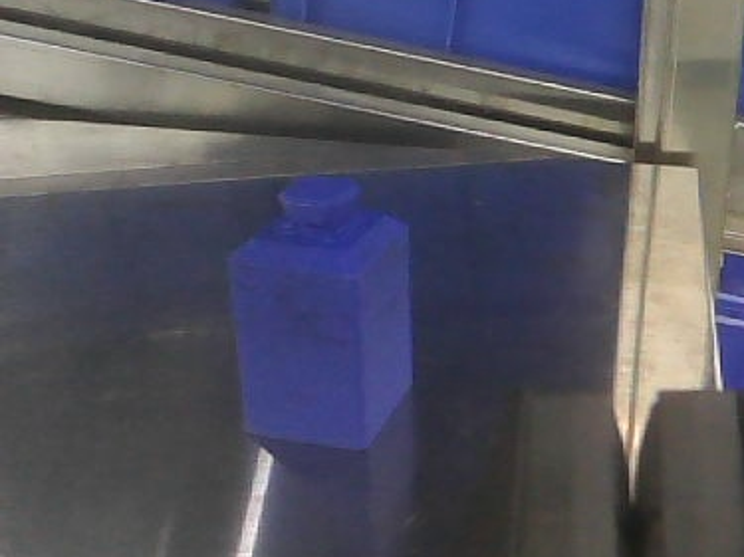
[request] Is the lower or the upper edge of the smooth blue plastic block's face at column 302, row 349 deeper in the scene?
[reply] Lower.
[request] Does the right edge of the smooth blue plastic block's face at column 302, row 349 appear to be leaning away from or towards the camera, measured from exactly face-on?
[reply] Towards.
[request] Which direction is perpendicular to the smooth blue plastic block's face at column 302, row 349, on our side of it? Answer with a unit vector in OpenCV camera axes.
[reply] [-0.37, 0.42, -0.83]
